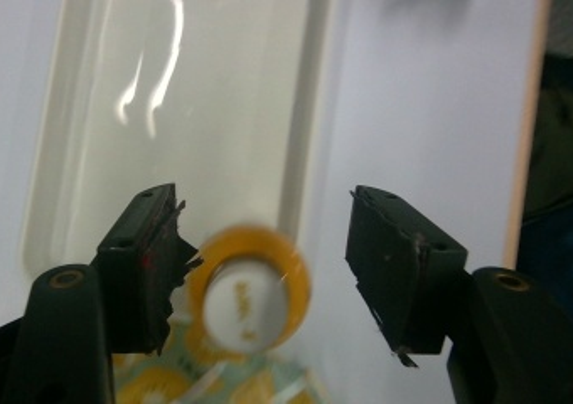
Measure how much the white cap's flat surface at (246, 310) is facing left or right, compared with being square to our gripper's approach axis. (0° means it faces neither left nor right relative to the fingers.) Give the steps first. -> Normal (right, down, forward): (0.04, -0.07, -1.00)
Fingers: (-0.14, -0.30, 0.94)
Result: Left by 7°.
